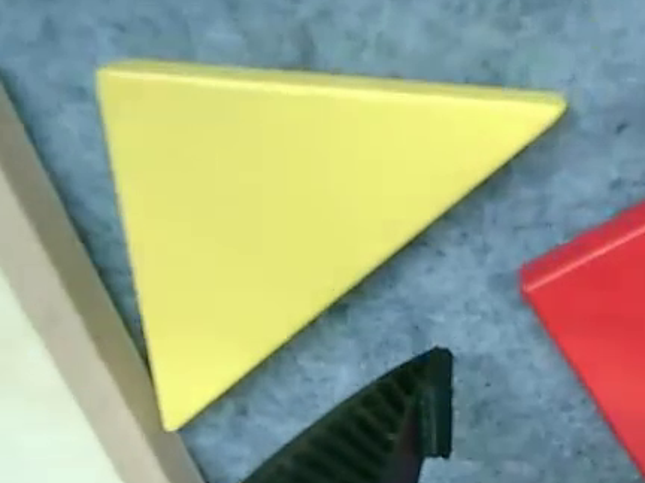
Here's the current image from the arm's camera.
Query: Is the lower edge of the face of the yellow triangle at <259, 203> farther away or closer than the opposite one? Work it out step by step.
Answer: Normal (right, down, forward): x=-0.25, y=0.41, z=-0.88
Result: Farther away
